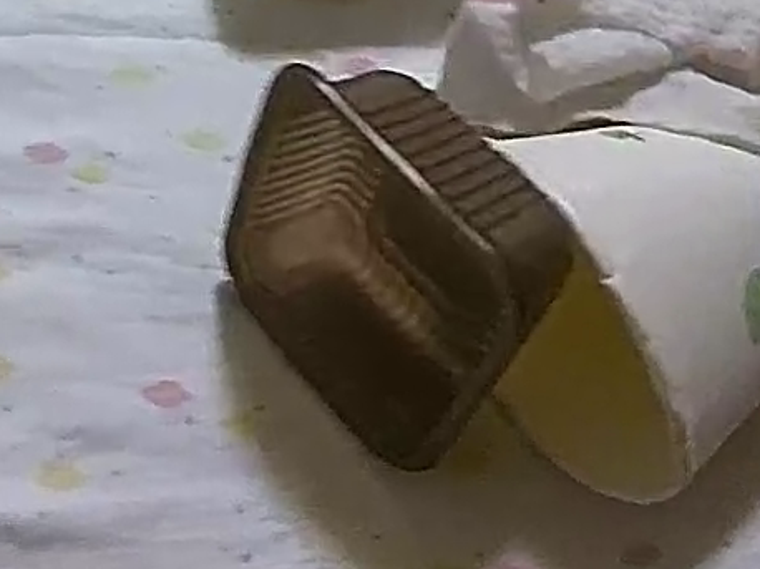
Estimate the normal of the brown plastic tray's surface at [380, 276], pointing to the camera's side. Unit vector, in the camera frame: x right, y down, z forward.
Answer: x=-0.68, y=0.41, z=-0.61
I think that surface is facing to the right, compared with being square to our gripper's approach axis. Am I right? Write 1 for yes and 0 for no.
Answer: 0
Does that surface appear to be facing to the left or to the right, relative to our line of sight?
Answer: Left.
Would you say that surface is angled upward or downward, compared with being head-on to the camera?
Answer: Down.
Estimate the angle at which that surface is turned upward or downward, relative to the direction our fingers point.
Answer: 4° up.
